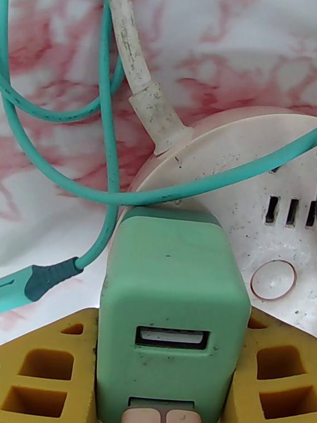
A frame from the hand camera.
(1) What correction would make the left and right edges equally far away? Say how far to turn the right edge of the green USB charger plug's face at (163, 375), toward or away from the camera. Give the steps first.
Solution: Normal (right, down, forward): (-0.02, 0.28, -0.96)
Result: turn it away from the camera by 1°
